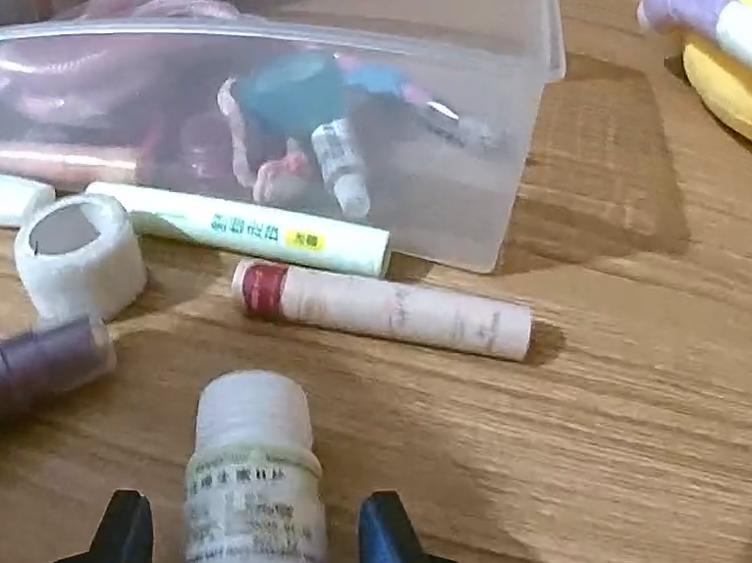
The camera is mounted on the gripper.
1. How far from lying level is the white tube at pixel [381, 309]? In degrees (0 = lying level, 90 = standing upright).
2°
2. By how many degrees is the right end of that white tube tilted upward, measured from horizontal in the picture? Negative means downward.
-10
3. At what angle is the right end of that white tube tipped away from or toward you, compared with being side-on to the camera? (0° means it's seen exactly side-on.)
toward by 2°
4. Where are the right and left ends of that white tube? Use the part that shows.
[530, 338] and [231, 284]
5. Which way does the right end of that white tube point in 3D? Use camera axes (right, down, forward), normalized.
(0.98, 0.17, -0.06)
